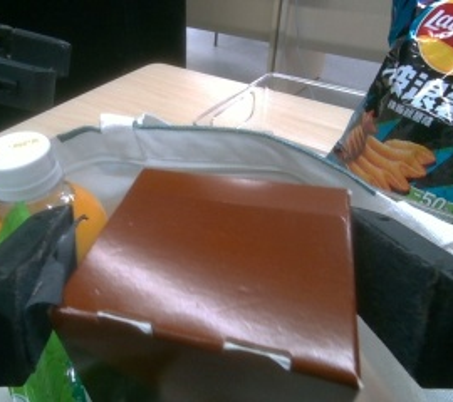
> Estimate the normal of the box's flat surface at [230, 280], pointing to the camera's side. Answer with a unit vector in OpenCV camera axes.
(0.02, -0.81, -0.59)
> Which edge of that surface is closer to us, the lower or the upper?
Lower.
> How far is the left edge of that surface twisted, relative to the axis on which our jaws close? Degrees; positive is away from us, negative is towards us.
4
